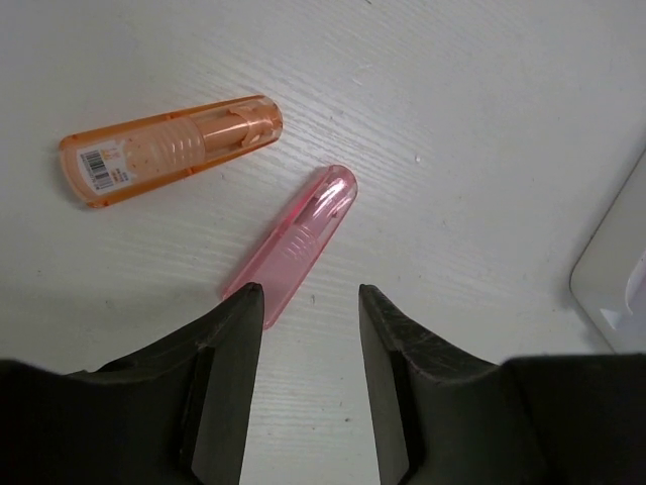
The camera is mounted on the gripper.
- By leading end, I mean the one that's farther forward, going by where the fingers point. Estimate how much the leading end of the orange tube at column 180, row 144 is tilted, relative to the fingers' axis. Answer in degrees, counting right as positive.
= 56
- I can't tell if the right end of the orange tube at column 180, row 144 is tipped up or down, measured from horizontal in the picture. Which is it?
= up
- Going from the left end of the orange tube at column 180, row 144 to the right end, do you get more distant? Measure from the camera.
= yes
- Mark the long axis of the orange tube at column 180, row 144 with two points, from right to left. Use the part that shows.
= column 280, row 113 and column 67, row 179
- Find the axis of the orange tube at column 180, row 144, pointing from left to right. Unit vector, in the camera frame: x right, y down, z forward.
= (0.83, -0.40, 0.39)
